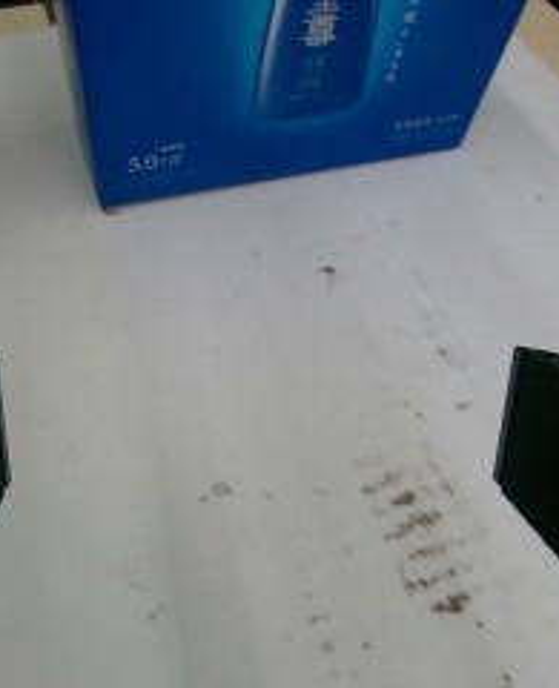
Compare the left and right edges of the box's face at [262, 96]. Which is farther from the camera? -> The right edge.
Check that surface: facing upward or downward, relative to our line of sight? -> Down.
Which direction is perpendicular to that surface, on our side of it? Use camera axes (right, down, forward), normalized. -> [0.32, 0.80, -0.51]
